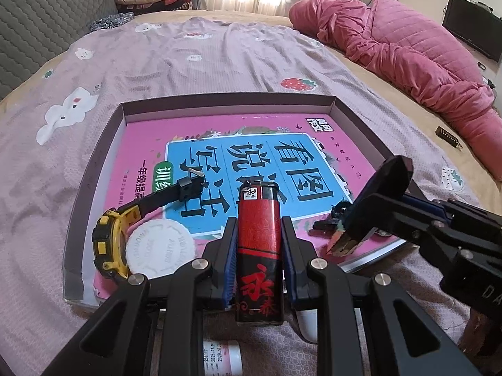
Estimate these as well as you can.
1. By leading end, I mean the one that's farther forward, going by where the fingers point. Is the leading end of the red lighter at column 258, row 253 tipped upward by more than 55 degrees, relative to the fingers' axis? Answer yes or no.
no
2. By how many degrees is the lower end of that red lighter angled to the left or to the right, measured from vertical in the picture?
0 degrees
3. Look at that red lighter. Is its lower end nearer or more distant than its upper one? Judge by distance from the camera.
nearer
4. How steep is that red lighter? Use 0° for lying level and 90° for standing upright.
10 degrees
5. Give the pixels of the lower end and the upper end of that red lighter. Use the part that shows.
column 258, row 325 and column 259, row 180
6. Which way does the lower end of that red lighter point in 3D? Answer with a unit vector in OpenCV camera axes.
(-0.02, 0.89, -0.46)
